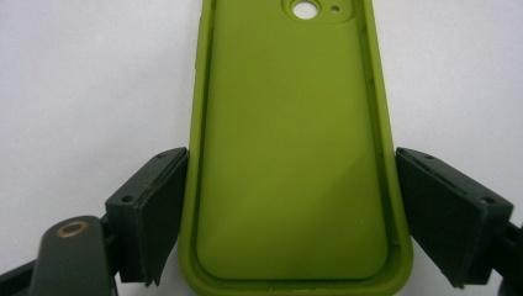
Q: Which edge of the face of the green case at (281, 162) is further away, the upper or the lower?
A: The upper edge.
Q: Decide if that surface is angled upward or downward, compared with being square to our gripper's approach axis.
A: Up.
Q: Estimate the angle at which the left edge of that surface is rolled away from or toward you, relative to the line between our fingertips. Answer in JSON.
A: {"direction": "none", "degrees": 0}
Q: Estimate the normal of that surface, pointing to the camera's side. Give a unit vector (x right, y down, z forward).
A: x=0.01, y=-0.28, z=-0.96
